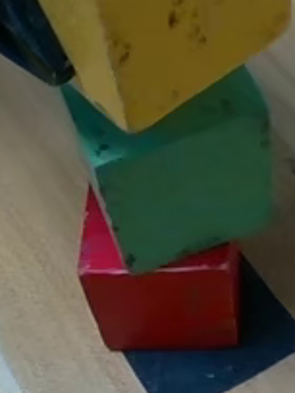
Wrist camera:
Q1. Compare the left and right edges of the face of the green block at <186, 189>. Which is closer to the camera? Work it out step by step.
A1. Normal (right, down, forward): [0.30, 0.60, -0.74]
Result: Left

